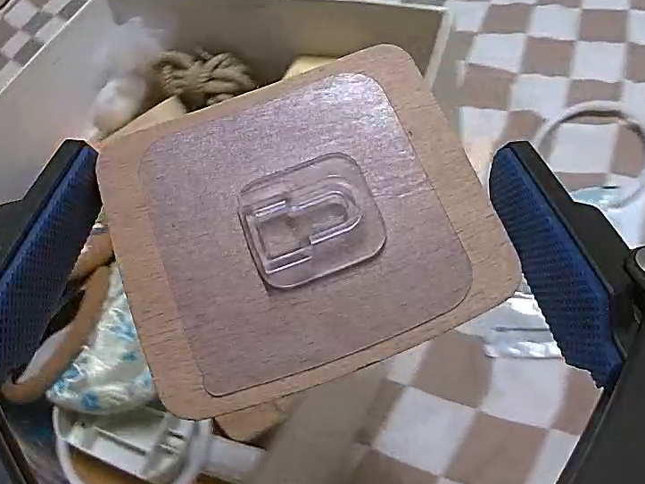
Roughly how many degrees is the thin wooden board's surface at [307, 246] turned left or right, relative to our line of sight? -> Left by 6 degrees.
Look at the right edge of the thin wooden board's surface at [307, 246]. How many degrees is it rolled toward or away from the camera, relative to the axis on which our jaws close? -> Toward by 7 degrees.
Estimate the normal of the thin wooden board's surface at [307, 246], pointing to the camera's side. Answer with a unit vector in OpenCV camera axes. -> x=-0.08, y=-0.14, z=-0.99
